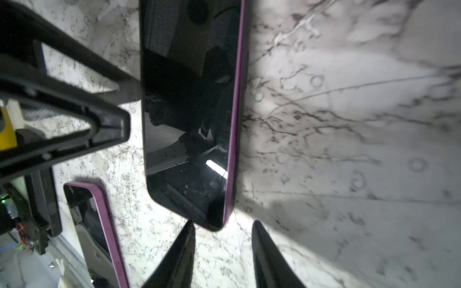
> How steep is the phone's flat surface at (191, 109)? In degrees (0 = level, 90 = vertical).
2°
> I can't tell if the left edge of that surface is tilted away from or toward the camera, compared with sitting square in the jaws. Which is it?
Away from the camera
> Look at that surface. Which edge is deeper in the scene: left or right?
The left edge
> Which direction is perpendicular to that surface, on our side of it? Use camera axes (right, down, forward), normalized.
[-0.39, 0.18, -0.90]
